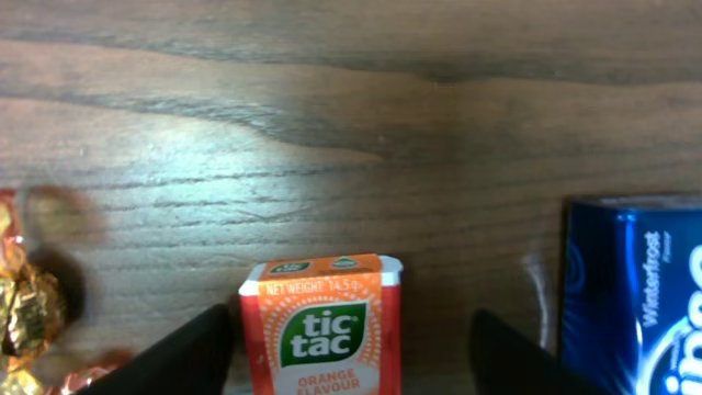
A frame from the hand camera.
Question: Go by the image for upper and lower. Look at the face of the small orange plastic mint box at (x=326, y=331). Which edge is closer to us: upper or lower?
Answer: Upper

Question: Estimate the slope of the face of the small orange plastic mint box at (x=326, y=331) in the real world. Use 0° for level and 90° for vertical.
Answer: 0°

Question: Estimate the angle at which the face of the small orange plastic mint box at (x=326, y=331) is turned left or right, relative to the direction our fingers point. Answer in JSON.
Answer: {"direction": "right", "degrees": 9}

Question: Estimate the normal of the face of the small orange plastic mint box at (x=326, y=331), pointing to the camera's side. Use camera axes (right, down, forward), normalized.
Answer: (0.10, 0.11, -0.99)

